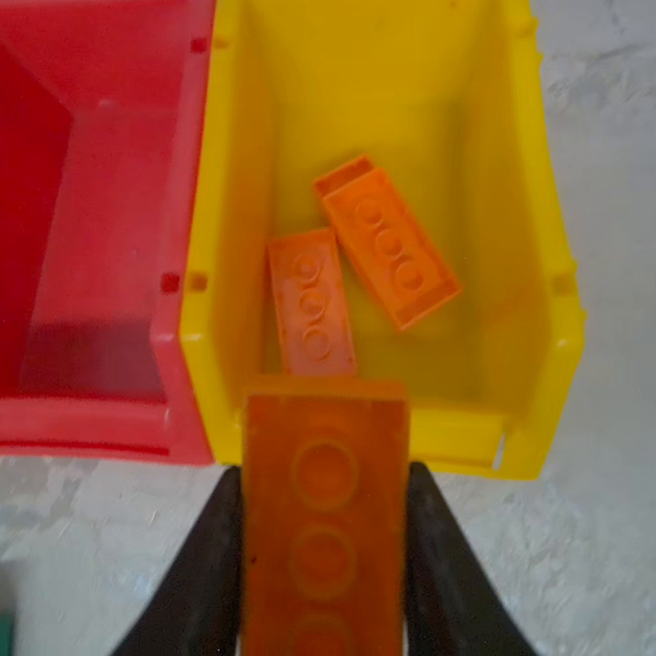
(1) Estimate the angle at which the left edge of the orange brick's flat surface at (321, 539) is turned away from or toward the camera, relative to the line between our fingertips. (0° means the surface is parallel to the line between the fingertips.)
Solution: 1 deg away
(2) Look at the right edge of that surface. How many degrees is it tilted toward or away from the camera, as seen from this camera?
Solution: 0 deg
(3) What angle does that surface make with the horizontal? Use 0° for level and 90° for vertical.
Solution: 15 deg
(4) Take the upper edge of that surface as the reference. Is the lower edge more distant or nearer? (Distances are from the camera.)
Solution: More distant
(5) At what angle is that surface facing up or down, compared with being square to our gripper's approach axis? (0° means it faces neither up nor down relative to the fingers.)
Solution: 31 deg up
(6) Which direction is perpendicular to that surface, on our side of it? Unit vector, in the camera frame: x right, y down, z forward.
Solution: [0.01, 0.10, -1.00]
